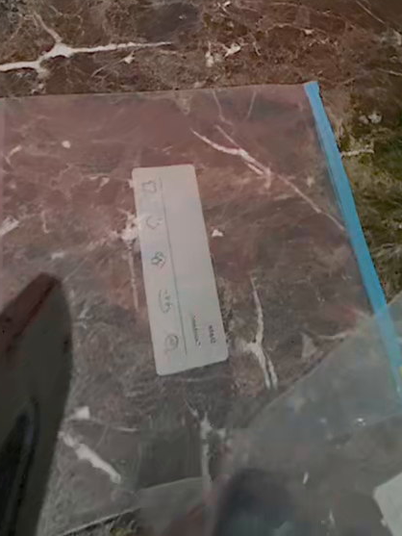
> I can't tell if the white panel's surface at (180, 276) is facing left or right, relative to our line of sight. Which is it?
Right.
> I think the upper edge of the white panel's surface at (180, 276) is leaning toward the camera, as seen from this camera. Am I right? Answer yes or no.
No.
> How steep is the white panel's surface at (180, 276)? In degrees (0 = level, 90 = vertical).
0 deg.
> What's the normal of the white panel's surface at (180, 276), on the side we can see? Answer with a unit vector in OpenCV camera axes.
[0.27, -0.37, -0.89]
